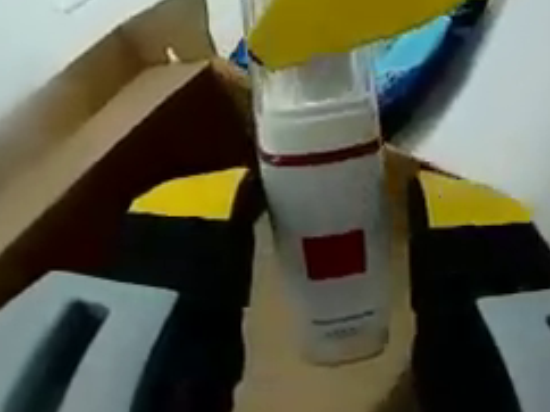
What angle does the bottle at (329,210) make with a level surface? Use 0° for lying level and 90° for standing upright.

59 degrees

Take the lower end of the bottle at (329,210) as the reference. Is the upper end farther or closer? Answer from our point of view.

Closer

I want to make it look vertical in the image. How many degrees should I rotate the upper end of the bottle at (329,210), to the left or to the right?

Turn it 8 degrees right

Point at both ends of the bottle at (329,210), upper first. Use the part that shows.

(309,54) and (352,361)

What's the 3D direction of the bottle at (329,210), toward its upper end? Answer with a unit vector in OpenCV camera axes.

x=-0.14, y=-0.84, z=-0.53

